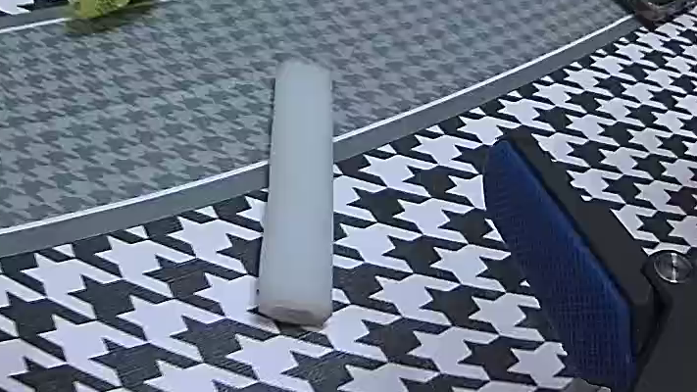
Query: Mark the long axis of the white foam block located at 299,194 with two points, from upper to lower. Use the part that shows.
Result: 303,60 and 293,326
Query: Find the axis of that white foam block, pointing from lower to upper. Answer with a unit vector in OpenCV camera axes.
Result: [-0.04, -0.82, 0.57]
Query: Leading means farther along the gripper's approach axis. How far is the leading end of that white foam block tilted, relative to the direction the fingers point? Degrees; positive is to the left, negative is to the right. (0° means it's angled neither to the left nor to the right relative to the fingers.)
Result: -7
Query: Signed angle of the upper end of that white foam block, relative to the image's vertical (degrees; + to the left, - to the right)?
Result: -2
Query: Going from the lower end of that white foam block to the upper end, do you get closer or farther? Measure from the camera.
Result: Farther.
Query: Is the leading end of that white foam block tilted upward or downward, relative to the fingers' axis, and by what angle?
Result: Up by 18 degrees.
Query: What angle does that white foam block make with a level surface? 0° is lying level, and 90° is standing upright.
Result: 0 degrees.
